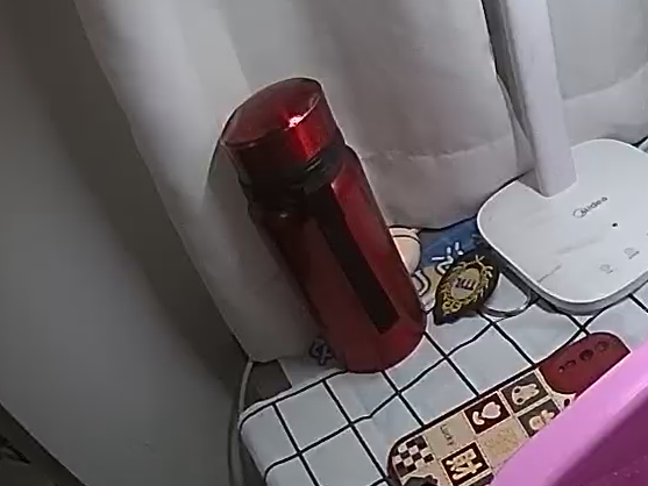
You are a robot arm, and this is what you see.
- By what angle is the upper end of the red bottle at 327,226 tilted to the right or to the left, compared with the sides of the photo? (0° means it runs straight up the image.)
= 24° left
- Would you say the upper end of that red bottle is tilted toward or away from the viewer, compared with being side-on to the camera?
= toward
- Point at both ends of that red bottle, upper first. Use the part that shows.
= 271,84 and 394,364
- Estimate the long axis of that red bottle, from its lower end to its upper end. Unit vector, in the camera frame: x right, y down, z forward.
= x=-0.39, y=-0.79, z=-0.48
